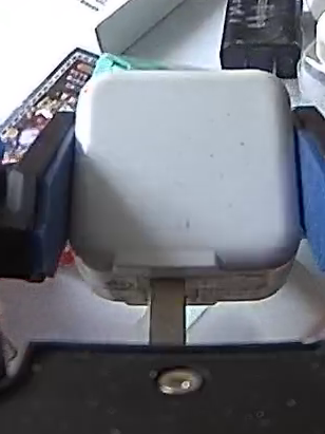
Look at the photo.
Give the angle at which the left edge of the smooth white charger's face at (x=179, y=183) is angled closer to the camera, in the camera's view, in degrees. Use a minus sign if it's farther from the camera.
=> -1
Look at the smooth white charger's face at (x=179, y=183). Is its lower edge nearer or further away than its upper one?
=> nearer
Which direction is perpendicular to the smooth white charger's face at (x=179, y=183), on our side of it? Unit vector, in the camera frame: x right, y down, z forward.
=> (-0.04, -0.40, -0.91)
